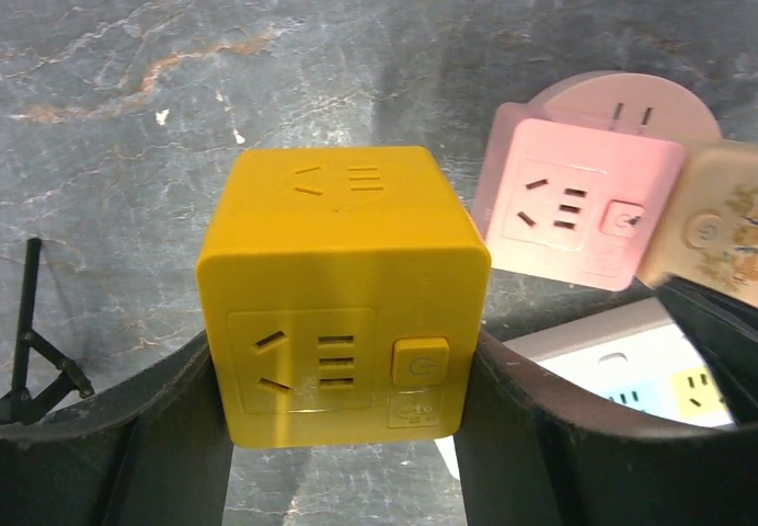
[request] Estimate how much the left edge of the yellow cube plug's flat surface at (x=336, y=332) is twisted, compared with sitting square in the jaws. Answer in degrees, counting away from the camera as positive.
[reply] -4
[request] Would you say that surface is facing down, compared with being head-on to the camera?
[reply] Yes
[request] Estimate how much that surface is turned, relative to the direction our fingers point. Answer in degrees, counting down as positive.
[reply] -23
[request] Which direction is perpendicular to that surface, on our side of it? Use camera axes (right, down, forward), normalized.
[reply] x=0.12, y=0.46, z=-0.88
